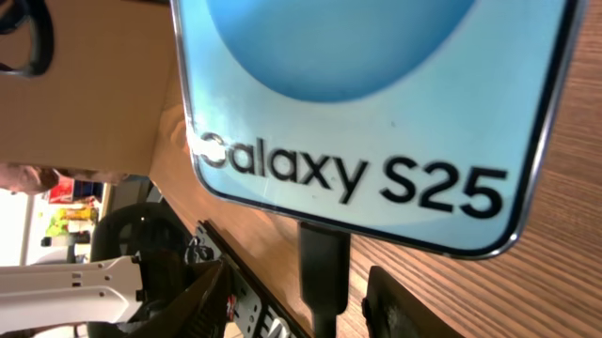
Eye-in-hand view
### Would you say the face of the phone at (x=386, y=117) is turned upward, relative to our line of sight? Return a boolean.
False

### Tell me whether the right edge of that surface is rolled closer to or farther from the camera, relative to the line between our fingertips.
Closer.

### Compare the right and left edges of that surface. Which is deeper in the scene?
Left.

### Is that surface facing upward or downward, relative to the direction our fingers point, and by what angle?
4 deg up.

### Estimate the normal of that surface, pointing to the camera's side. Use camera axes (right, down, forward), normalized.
x=-0.45, y=0.31, z=-0.84

